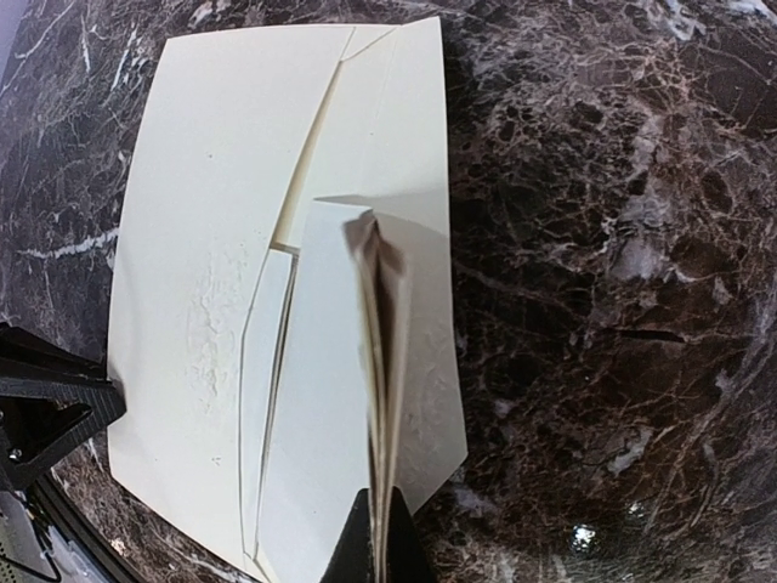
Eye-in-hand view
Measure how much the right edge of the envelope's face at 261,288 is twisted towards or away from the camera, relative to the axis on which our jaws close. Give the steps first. Normal (right, down, forward): (-0.42, 0.02, -0.91)
Line between the fingertips: (1.00, -0.01, 0.02)
Result: 26° towards
